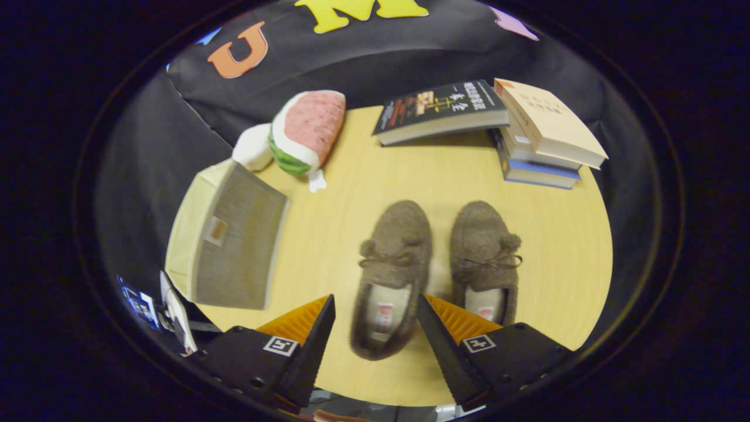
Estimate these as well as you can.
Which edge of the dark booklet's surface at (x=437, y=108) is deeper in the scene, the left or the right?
the left edge
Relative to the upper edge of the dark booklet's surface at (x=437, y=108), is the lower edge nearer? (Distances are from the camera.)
yes
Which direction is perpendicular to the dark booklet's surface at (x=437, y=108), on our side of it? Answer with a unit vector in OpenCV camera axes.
[-0.56, -0.40, -0.72]
